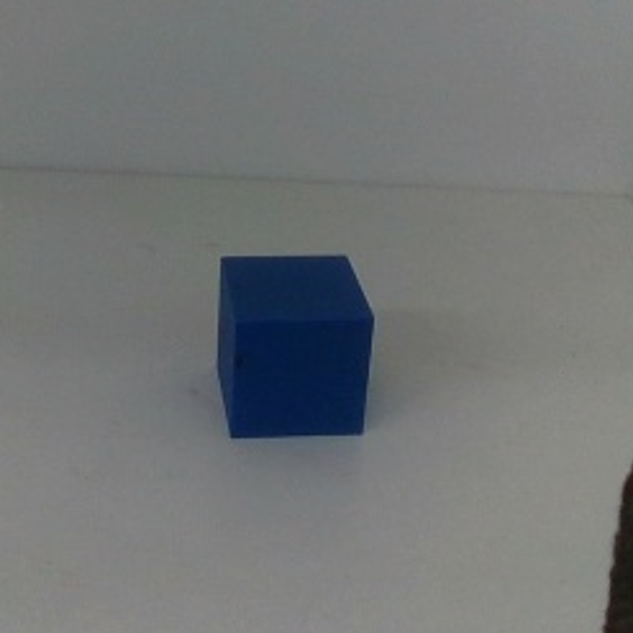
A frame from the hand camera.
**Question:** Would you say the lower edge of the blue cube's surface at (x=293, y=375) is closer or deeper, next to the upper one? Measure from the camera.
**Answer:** deeper

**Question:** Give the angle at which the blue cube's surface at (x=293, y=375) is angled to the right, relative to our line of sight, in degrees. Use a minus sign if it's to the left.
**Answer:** 11

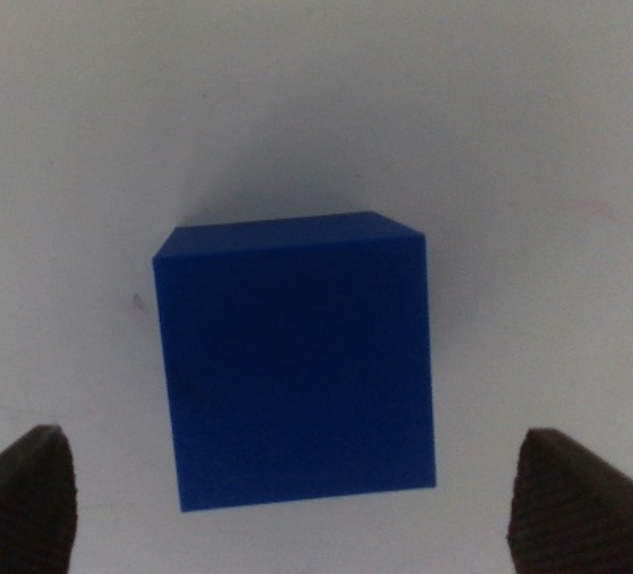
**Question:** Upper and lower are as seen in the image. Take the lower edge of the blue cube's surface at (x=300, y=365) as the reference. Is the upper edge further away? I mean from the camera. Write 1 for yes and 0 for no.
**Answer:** 0

